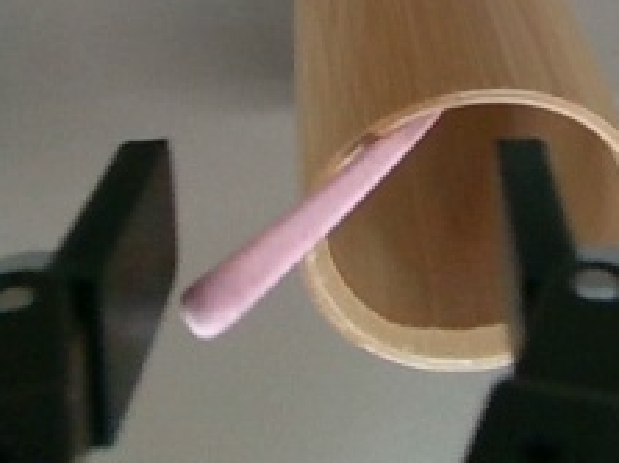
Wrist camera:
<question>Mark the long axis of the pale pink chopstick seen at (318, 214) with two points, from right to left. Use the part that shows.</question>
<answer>(436, 108) and (189, 327)</answer>
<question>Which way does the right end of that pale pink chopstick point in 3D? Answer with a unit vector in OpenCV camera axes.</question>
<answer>(0.62, -0.52, 0.59)</answer>
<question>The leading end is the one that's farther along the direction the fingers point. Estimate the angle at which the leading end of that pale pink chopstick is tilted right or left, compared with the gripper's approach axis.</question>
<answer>35° right</answer>
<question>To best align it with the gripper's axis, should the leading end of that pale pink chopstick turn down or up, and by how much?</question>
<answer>turn it 11° down</answer>
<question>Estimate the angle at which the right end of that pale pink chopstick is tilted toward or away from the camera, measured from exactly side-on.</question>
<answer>38° away</answer>
